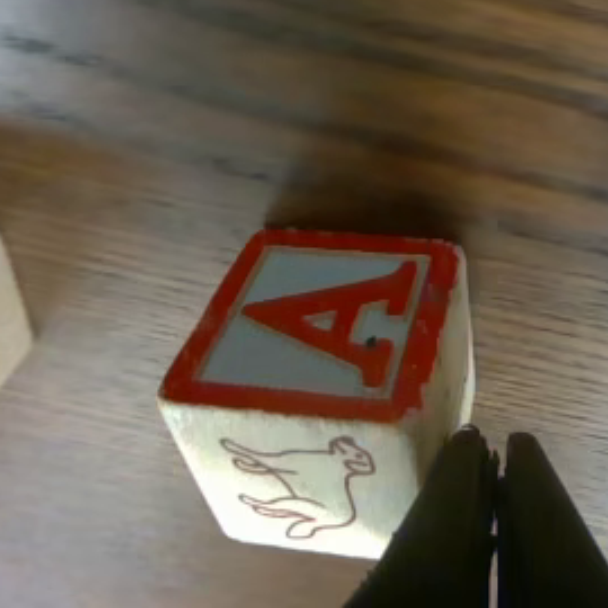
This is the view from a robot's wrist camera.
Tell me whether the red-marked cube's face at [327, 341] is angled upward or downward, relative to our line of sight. Upward.
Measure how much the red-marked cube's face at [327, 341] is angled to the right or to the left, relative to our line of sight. To the left by 16 degrees.
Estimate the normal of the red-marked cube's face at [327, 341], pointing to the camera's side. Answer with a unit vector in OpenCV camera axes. [-0.25, -0.60, -0.76]
